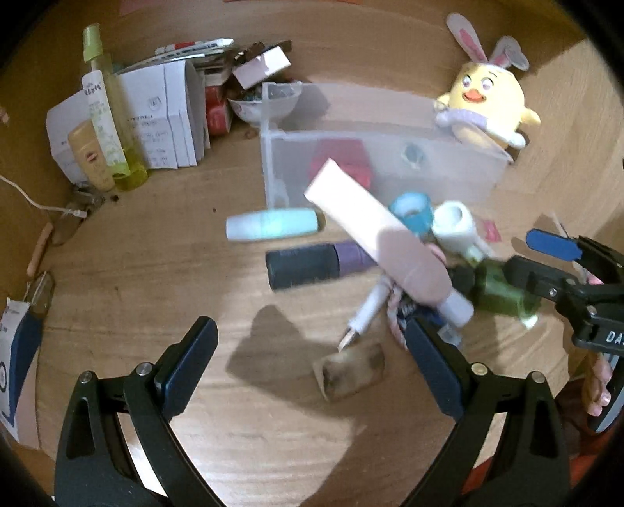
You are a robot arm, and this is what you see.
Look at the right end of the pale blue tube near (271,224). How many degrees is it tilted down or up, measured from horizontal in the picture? up by 6°
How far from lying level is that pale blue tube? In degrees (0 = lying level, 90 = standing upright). 2°
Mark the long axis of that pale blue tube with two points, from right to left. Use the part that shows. (318,220) and (225,230)
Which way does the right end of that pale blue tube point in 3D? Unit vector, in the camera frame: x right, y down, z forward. x=0.98, y=-0.11, z=0.18
